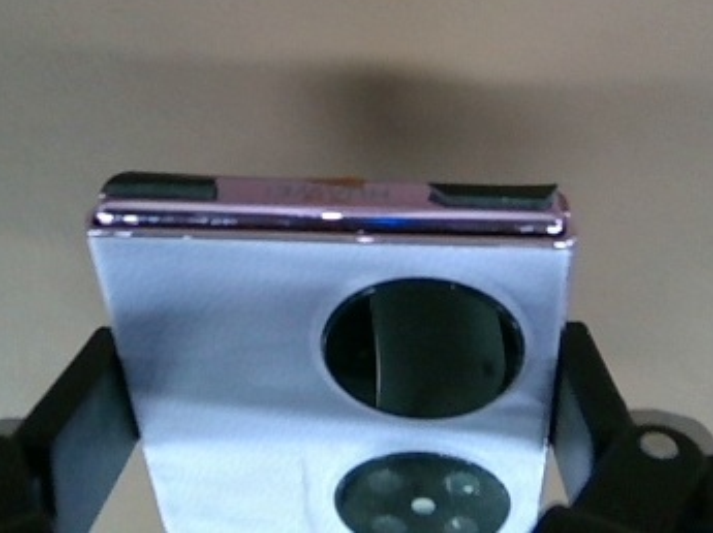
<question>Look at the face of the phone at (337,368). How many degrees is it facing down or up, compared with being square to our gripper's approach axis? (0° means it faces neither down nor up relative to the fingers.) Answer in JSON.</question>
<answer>{"direction": "down", "degrees": 21}</answer>
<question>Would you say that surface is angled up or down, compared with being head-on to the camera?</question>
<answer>down</answer>
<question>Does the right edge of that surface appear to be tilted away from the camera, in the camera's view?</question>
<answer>no</answer>
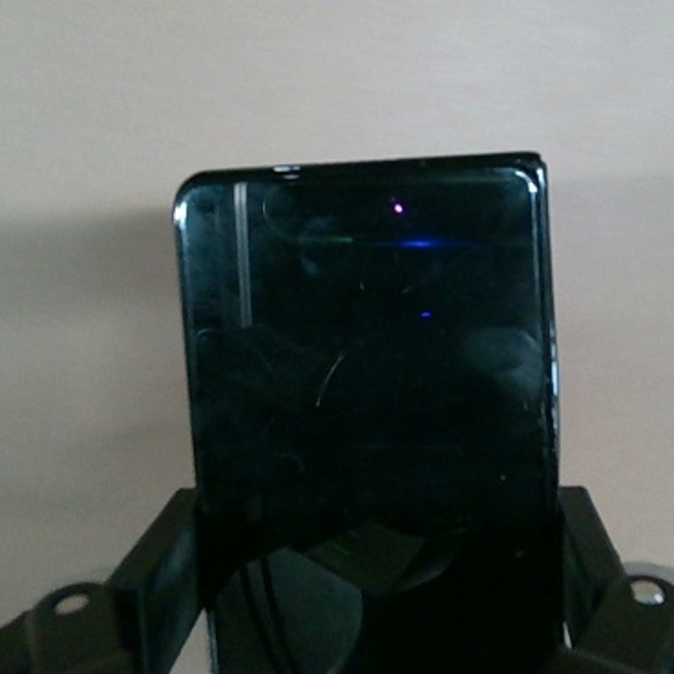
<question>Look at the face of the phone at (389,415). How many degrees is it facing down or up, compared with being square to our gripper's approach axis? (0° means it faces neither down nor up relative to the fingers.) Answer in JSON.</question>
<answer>{"direction": "up", "degrees": 2}</answer>
